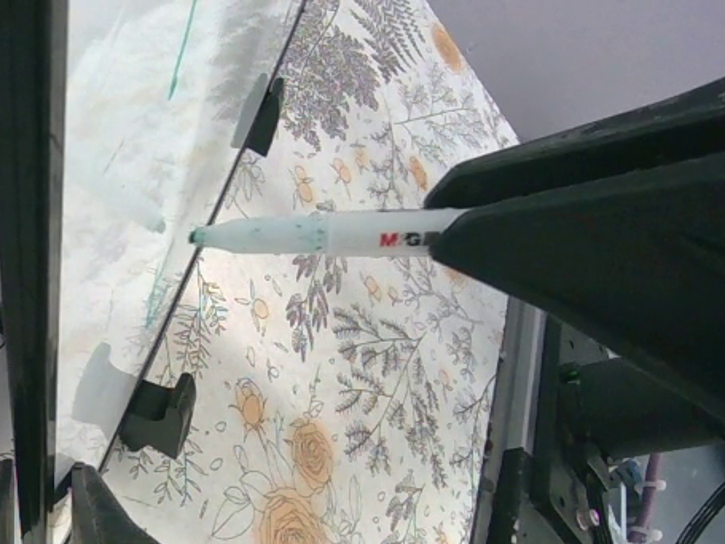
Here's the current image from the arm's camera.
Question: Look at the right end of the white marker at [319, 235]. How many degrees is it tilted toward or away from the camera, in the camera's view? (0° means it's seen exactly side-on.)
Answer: 6° toward the camera

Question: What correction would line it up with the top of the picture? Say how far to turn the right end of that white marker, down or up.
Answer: turn it 1° down

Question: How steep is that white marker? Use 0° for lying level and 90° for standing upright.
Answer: 55°

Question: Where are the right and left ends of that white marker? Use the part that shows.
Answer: [464, 232] and [190, 238]

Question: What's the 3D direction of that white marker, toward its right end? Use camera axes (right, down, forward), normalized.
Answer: [1.00, 0.03, -0.05]

